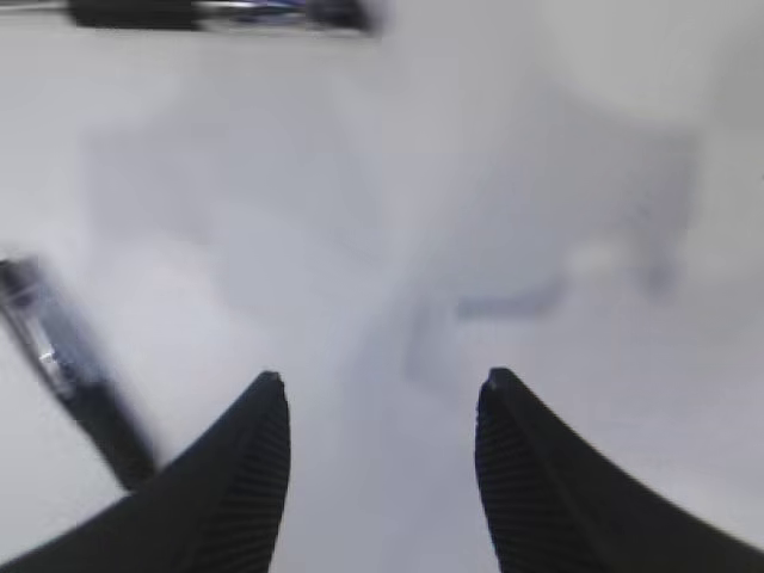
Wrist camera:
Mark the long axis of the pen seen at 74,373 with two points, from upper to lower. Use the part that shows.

4,259 and 141,484

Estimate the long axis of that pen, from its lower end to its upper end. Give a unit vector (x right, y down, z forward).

x=-0.41, y=-0.88, z=-0.24

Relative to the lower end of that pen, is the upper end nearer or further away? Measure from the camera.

Nearer.

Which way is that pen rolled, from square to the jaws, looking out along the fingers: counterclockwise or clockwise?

CCW.

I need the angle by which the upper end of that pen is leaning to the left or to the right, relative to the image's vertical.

Left by 31 degrees.

